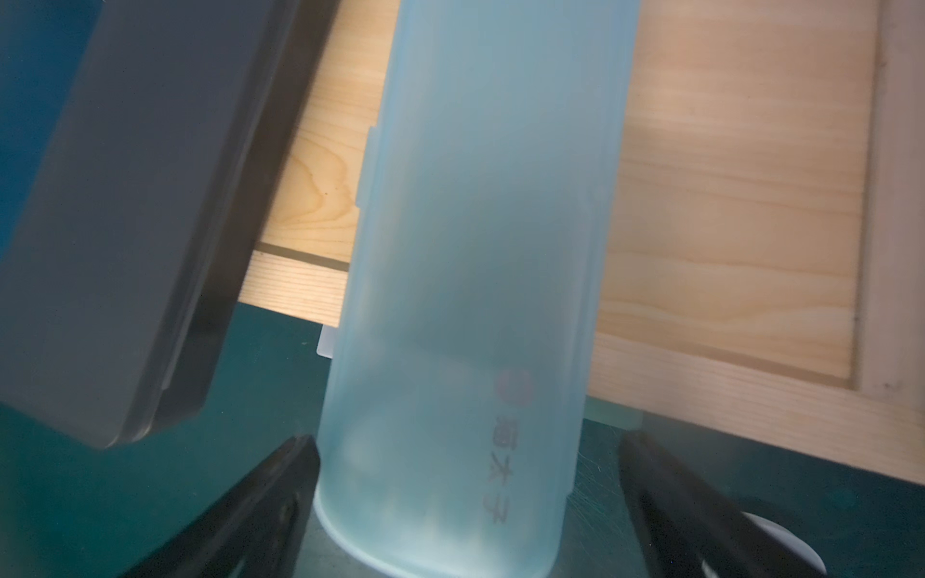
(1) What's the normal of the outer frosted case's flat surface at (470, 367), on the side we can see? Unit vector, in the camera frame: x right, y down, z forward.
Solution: [-0.09, -0.13, -0.99]
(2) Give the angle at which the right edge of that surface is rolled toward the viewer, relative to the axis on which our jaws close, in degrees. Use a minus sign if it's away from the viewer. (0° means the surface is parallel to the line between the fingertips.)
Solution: 5
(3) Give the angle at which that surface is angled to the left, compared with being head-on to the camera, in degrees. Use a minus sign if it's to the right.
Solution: 4
